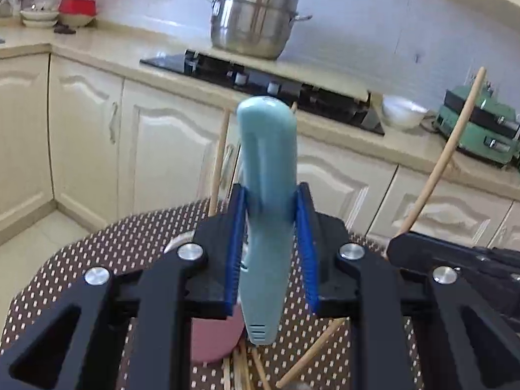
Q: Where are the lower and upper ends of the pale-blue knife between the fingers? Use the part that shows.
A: [261, 346] and [273, 96]
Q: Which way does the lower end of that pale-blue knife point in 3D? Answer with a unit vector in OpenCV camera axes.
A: x=-0.03, y=0.85, z=0.53
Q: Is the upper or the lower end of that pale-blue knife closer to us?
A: Upper.
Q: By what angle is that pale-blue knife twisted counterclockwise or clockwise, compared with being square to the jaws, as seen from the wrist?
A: Clockwise by 1 degree.
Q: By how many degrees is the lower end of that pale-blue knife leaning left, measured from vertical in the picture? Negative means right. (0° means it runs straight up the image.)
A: 3
